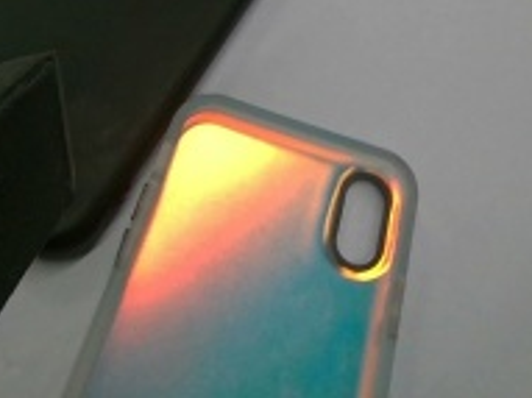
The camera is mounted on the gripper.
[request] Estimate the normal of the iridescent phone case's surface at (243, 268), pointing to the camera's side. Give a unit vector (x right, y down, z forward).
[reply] [0.20, -0.28, -0.94]
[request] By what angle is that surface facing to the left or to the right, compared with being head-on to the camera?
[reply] 10° to the right
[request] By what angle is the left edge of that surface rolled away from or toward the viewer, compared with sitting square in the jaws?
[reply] 15° toward the viewer
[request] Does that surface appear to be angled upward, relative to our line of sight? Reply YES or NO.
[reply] YES
